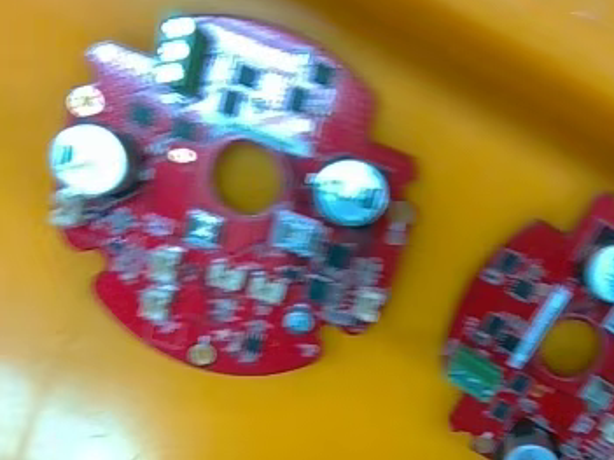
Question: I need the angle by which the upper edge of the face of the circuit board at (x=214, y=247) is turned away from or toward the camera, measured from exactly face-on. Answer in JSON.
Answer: {"direction": "toward", "degrees": 5}

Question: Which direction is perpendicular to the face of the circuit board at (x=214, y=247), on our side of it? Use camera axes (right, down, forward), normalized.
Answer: (-0.03, 0.06, -1.00)

